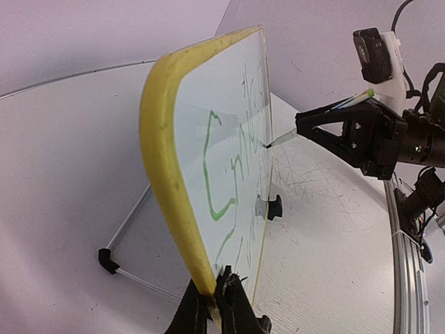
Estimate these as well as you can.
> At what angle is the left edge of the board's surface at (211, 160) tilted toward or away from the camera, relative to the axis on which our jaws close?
toward by 73°
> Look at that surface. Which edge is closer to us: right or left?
left
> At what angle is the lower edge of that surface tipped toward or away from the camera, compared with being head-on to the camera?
0°
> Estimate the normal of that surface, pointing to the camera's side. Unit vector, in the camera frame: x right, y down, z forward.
(0.96, 0.01, -0.27)
